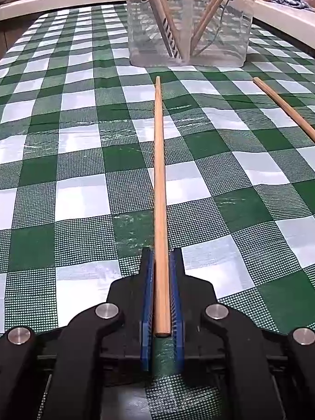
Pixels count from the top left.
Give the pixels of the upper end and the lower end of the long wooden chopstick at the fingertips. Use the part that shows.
[158, 76] and [163, 337]
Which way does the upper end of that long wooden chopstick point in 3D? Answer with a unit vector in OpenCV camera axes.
x=-0.01, y=-0.75, z=0.66
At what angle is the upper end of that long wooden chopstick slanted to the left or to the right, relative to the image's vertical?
left by 1 deg
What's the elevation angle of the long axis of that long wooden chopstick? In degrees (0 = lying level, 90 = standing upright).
2 deg
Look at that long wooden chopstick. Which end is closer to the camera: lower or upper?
lower
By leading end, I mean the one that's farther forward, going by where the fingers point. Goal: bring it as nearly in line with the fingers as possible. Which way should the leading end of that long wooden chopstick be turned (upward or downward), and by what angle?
turn it down by 28 deg
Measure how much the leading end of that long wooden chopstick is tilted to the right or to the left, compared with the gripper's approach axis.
left by 1 deg
